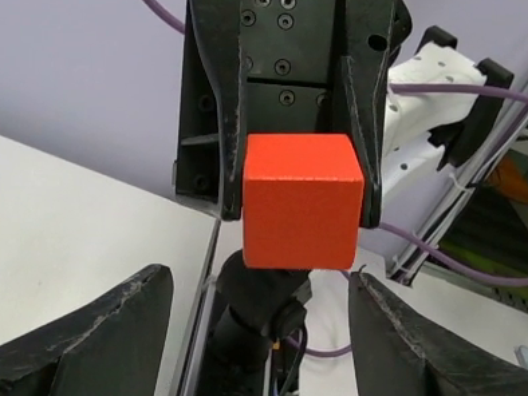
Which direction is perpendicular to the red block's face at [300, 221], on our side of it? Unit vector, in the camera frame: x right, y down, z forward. (-0.03, 0.47, -0.88)
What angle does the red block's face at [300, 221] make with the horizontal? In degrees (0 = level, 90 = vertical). 87°
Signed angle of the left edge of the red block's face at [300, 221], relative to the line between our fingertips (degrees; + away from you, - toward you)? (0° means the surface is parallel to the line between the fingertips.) 0
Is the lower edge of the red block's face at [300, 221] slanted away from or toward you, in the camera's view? away from me
